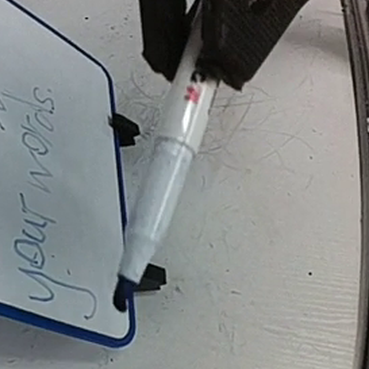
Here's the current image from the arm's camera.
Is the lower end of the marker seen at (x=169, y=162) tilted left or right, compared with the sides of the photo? left
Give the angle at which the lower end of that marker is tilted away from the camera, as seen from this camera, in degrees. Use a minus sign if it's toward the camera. -16
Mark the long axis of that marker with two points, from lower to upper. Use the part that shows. (x=119, y=310) and (x=214, y=13)
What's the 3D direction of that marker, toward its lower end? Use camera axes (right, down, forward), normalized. x=-0.30, y=0.93, z=-0.21
